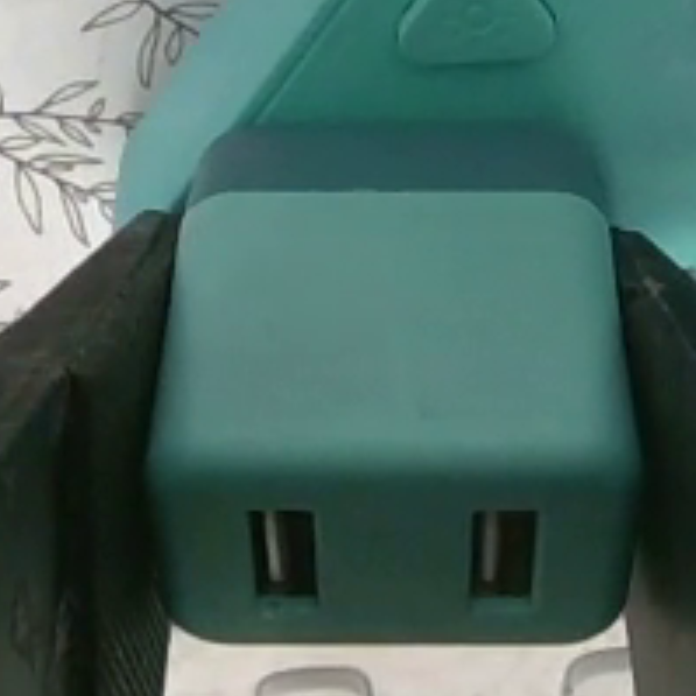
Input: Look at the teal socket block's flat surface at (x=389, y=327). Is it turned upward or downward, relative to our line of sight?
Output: upward
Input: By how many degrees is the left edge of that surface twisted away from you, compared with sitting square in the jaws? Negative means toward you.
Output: 0
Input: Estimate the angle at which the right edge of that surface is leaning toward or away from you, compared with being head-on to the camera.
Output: toward me by 1 deg
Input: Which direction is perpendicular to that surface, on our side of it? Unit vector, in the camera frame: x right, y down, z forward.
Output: x=-0.04, y=-0.65, z=-0.76
